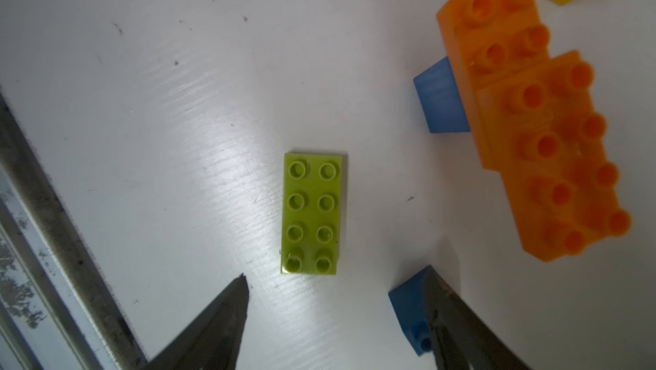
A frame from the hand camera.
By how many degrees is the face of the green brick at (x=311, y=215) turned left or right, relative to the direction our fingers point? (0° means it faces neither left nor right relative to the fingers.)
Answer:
right by 2 degrees
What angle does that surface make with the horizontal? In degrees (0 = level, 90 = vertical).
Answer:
4 degrees
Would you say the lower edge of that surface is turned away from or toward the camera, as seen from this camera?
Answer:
away from the camera
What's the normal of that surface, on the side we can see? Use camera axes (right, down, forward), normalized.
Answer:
x=0.01, y=0.15, z=-0.99
